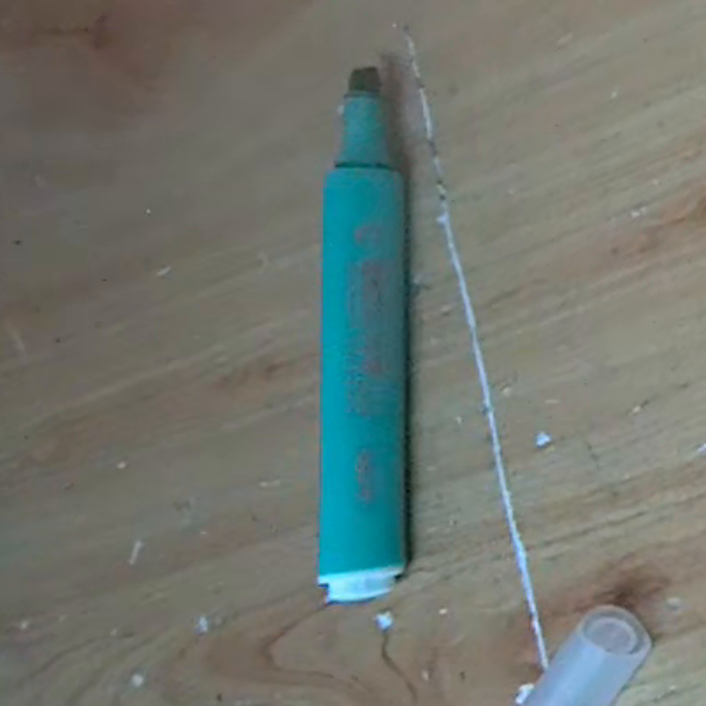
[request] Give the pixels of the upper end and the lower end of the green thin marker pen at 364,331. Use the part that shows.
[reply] 366,66 and 362,601
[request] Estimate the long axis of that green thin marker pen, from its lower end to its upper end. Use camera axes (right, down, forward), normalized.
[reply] x=-0.02, y=-0.99, z=0.15
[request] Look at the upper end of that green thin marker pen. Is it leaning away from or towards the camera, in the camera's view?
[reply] Away
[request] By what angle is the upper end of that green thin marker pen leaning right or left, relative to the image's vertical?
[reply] 0°
